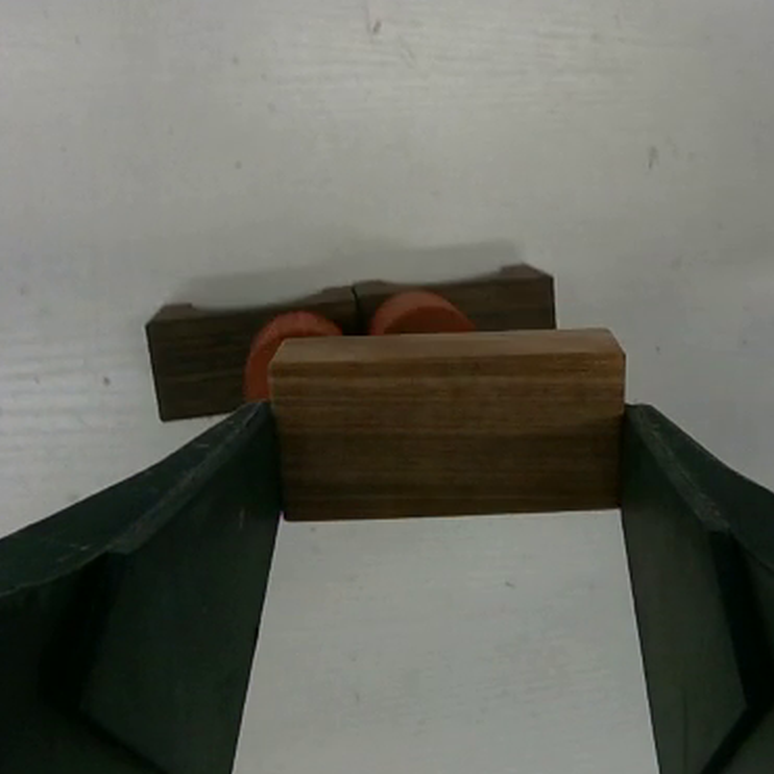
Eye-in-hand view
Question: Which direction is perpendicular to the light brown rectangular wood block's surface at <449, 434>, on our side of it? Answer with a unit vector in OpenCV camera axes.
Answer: (-0.02, 0.30, -0.95)

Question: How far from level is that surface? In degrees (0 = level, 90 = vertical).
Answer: 9°

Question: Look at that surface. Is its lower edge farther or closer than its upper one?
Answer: Farther

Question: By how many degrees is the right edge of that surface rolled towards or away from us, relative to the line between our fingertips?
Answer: 5° away from us

